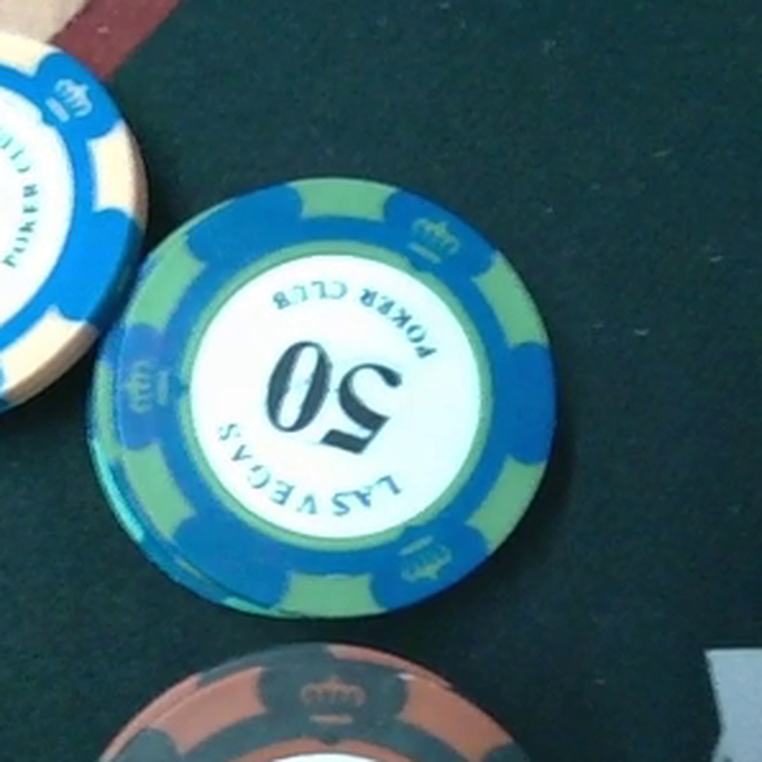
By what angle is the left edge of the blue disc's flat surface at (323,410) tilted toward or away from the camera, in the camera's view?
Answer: 0 degrees
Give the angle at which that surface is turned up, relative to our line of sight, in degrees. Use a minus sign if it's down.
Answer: 12
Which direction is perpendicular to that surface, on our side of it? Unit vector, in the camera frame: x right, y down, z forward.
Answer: [0.06, -0.23, -0.97]
